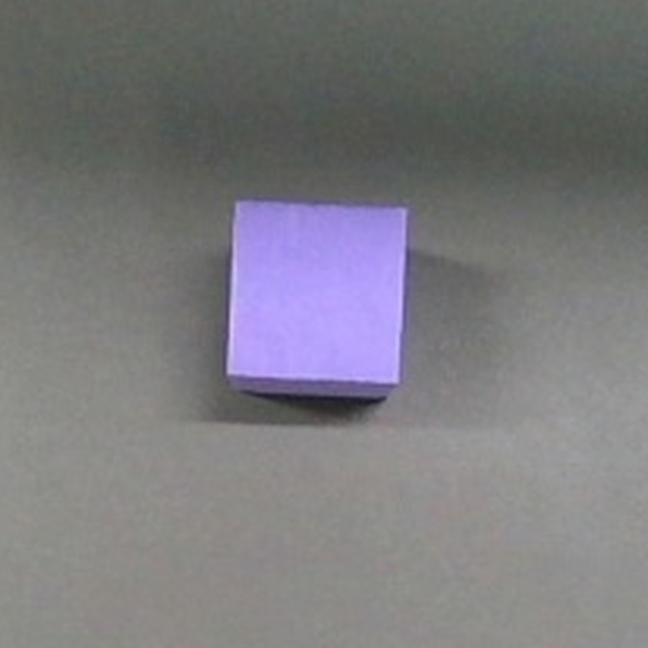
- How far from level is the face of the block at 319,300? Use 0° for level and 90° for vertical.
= 2°
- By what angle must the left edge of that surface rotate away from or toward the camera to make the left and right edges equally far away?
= Turn it 2° toward the camera
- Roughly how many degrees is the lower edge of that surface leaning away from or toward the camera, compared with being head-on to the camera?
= 9° toward
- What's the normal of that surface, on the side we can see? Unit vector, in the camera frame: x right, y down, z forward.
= (-0.03, -0.14, -0.99)
